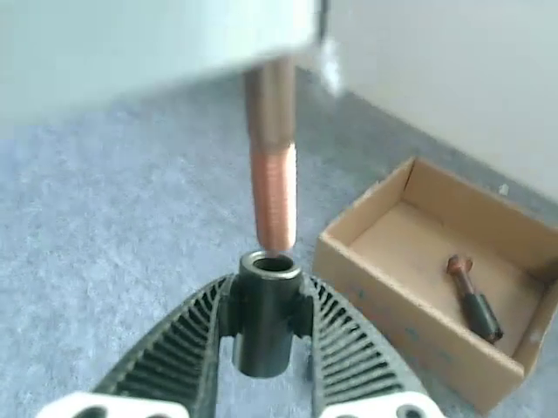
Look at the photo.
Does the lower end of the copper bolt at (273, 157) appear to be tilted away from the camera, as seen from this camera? Yes.
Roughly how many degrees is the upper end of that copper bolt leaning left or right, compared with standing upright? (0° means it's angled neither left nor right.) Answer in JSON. {"direction": "left", "degrees": 3}
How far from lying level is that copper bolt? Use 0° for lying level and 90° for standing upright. 83°.
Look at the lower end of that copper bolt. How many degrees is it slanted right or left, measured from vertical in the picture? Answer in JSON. {"direction": "right", "degrees": 1}
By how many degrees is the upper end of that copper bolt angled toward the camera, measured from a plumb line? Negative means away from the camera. 6
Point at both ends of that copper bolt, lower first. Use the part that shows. (274, 251) and (272, 58)
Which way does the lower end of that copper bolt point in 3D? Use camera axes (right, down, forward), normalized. [0.00, 0.66, 0.75]
